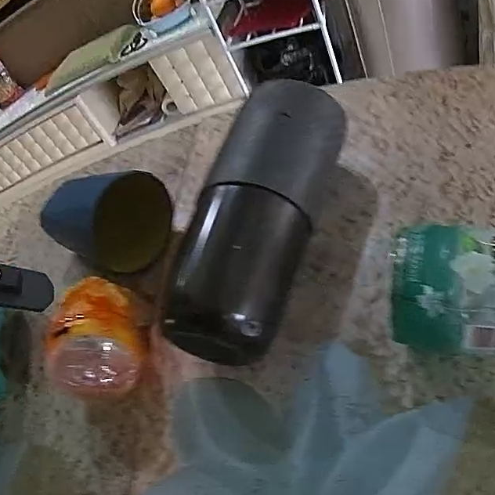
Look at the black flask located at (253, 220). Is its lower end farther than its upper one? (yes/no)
No.
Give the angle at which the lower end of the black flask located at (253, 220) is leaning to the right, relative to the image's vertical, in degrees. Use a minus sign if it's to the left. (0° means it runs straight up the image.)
-20
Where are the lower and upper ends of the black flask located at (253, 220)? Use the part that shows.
(206, 360) and (308, 84)
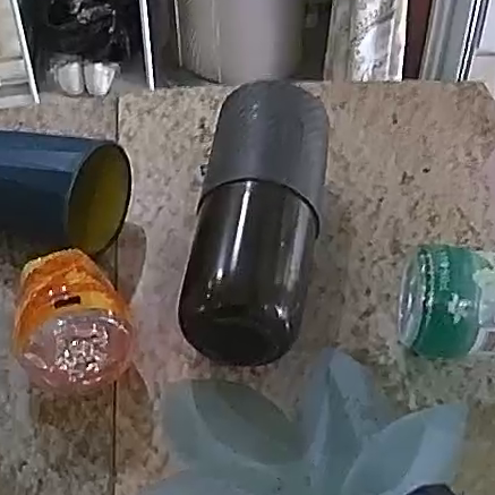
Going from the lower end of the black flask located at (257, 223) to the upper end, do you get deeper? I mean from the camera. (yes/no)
Yes.
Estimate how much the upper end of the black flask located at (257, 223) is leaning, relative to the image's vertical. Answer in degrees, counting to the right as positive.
10
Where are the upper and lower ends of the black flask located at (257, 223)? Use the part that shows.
(280, 81) and (229, 364)
